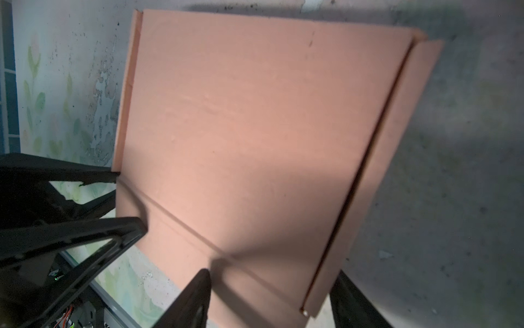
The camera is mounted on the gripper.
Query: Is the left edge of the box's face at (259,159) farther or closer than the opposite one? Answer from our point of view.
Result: Farther
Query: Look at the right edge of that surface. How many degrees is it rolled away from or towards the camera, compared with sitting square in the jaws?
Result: 27° towards
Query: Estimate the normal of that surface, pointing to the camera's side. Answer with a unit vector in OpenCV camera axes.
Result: x=-0.47, y=0.02, z=-0.88
